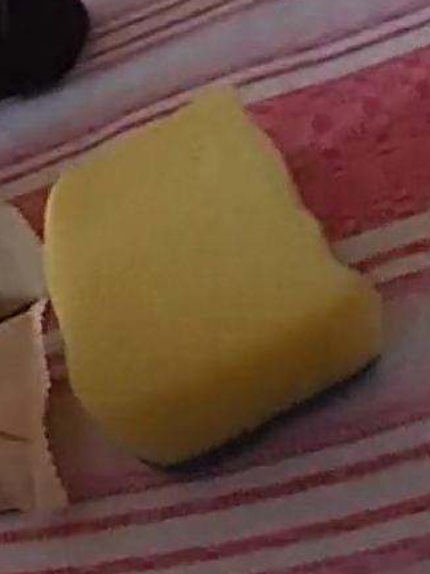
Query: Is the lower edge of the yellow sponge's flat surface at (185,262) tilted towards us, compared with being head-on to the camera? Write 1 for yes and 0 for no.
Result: 1
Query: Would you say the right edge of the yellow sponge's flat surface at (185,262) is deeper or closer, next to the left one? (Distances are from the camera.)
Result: closer
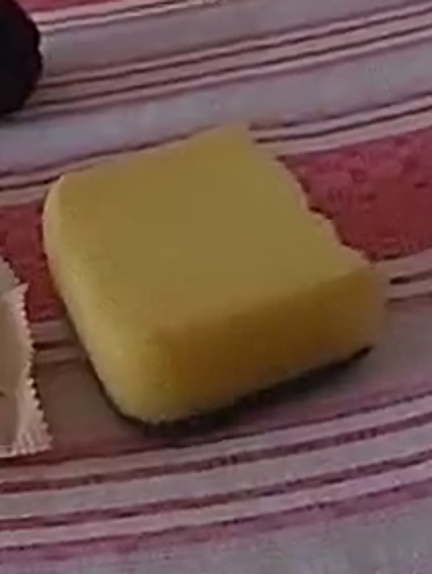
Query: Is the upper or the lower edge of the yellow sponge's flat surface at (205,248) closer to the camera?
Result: lower
